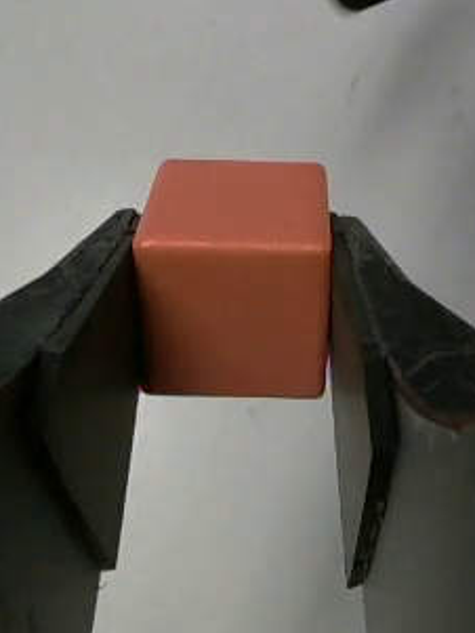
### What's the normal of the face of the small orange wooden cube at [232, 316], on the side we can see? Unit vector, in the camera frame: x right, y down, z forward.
x=-0.02, y=0.53, z=-0.84

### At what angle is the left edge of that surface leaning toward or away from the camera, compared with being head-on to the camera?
2 deg away

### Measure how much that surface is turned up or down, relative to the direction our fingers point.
30 deg up

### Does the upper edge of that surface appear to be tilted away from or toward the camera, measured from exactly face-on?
Toward

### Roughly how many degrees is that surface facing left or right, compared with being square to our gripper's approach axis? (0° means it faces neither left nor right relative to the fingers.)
1 deg right

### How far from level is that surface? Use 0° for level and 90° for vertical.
43 deg

